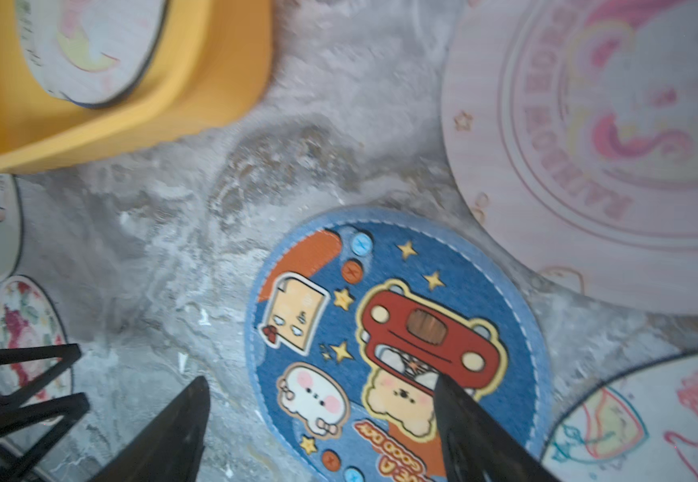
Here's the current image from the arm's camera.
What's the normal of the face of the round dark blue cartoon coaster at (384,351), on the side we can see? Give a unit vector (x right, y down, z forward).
x=-0.31, y=0.11, z=-0.94
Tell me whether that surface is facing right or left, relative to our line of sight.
left
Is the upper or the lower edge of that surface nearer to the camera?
upper
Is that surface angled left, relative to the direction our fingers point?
yes
